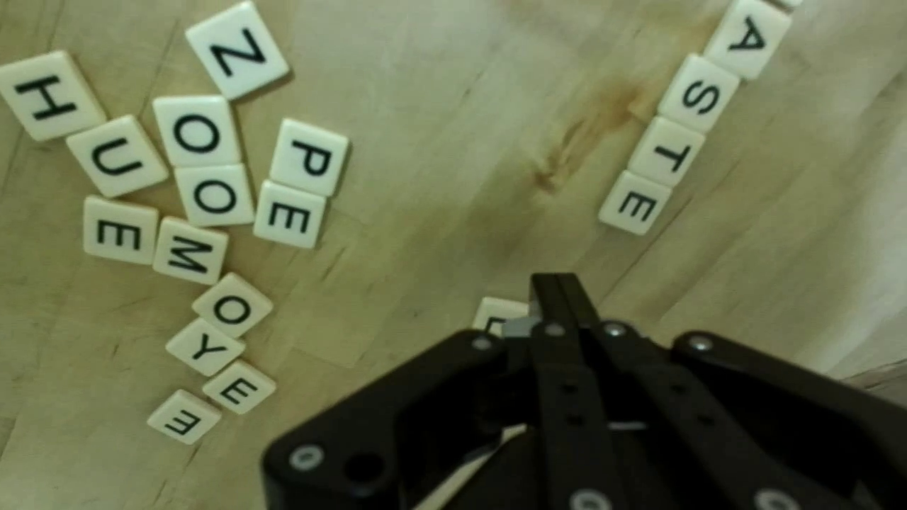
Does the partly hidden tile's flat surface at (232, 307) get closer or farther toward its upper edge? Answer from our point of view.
Closer.
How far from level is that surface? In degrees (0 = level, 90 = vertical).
0°.
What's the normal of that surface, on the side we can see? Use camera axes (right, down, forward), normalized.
(0.13, 0.49, -0.86)
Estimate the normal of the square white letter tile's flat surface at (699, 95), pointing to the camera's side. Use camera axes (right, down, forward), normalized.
(0.10, 0.49, -0.87)
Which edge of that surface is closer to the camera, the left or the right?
Left.
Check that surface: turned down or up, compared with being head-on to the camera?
Down.
